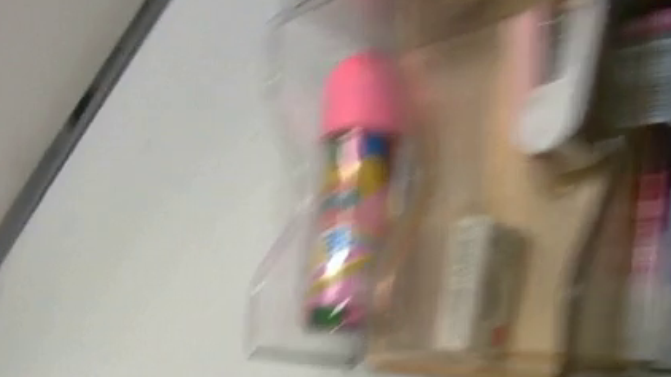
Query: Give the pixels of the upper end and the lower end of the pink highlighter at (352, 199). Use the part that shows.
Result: (376, 53) and (331, 331)
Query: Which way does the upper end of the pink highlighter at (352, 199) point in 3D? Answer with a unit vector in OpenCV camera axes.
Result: [0.15, -0.95, 0.26]
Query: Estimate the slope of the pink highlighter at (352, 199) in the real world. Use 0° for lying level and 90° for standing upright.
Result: 5 deg
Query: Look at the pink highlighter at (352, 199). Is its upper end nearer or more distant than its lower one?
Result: More distant
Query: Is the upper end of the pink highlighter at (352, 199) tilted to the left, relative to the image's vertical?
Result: No
